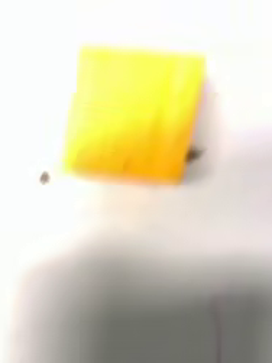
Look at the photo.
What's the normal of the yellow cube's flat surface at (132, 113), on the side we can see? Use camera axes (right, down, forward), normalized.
(0.11, -0.02, -0.99)
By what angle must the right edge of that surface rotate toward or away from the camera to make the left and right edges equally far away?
turn it 6 degrees toward the camera
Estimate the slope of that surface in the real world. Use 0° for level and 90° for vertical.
3 degrees
